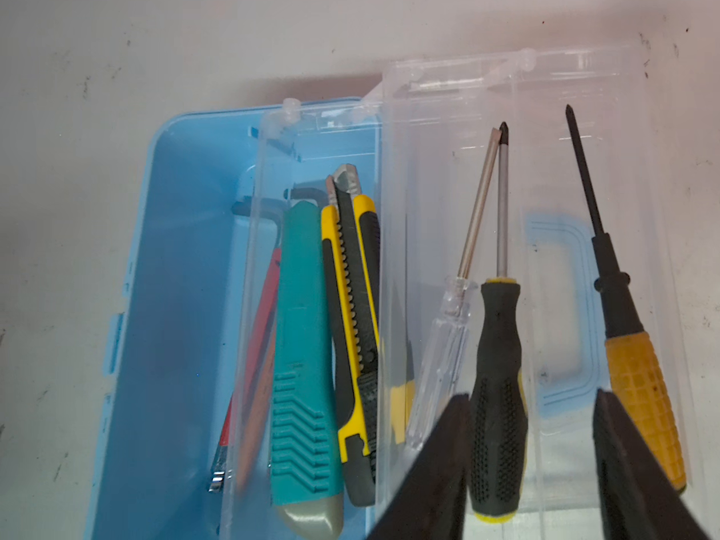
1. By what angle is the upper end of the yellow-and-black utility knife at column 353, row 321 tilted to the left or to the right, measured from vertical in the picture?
2 degrees left
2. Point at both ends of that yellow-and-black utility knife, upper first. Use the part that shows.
column 346, row 164 and column 361, row 508
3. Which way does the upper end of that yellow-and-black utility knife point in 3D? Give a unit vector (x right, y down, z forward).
x=-0.08, y=-0.98, z=0.20
